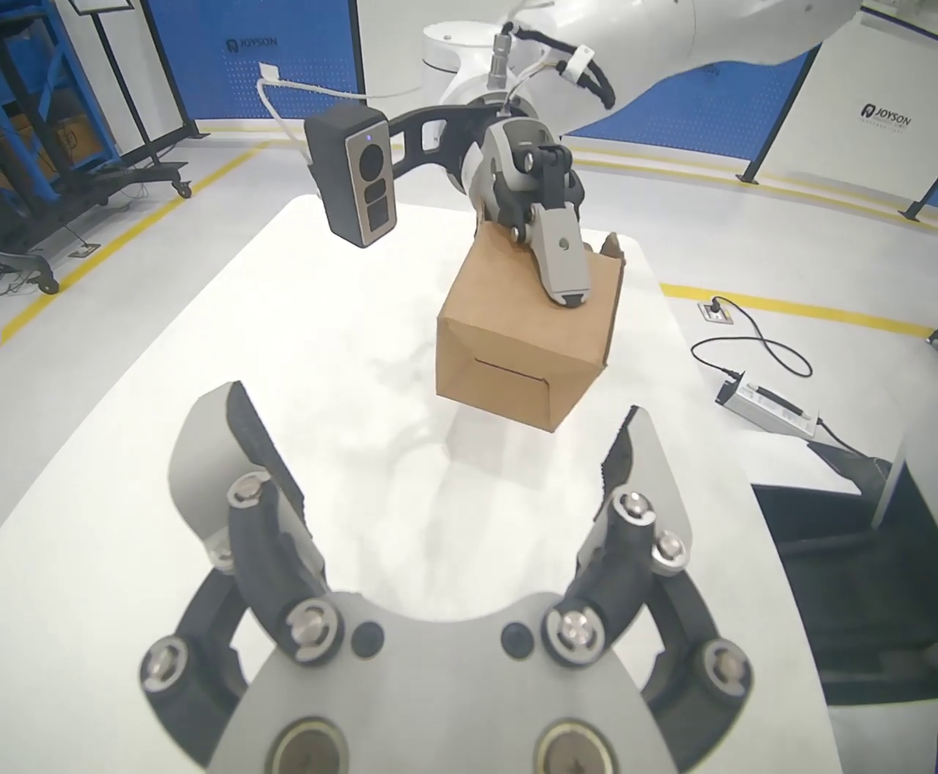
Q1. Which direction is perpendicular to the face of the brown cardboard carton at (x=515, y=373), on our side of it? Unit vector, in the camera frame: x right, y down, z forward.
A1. x=-0.32, y=0.79, z=-0.52

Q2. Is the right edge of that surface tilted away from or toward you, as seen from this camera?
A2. Toward

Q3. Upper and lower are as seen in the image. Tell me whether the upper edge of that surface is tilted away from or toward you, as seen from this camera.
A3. Toward

